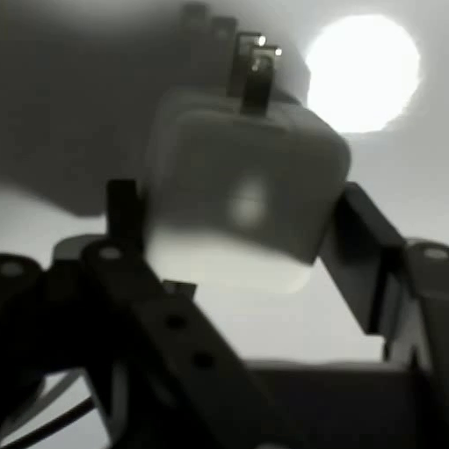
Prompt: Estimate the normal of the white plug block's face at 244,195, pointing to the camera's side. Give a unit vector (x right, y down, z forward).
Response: [0.08, 0.37, -0.92]

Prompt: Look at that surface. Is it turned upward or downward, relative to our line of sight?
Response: down

